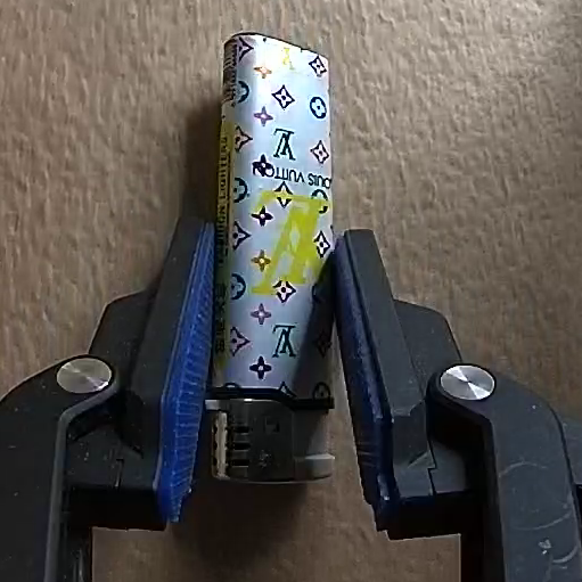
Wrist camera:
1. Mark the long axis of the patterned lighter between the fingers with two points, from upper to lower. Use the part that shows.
(271, 34) and (273, 481)
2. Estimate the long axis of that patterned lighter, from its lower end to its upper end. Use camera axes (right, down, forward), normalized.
x=-0.01, y=-0.98, z=0.19
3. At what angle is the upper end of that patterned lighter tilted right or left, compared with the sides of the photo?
0°.
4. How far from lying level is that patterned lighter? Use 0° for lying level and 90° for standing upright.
4°.
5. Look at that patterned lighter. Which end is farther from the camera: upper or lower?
The upper end.
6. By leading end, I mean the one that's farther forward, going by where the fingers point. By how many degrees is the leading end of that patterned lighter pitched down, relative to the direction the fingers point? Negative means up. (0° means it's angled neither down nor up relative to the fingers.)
-45
